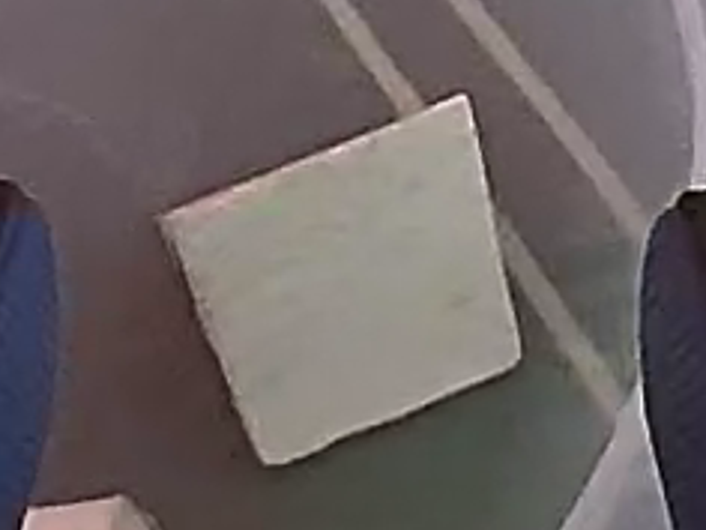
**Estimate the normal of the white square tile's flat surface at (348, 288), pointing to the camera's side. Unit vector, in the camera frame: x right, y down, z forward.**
x=0.31, y=0.65, z=-0.69

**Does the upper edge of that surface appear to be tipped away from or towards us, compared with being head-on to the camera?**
Towards.

